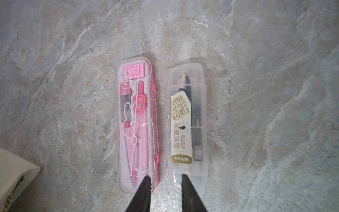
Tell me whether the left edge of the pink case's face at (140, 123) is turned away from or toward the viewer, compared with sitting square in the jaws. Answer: Away.
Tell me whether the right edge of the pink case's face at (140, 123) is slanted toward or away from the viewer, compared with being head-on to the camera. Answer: Toward.
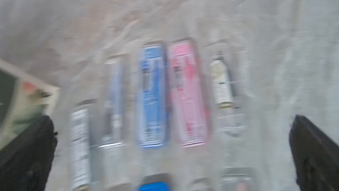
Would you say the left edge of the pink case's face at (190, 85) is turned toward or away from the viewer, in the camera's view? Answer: Away.
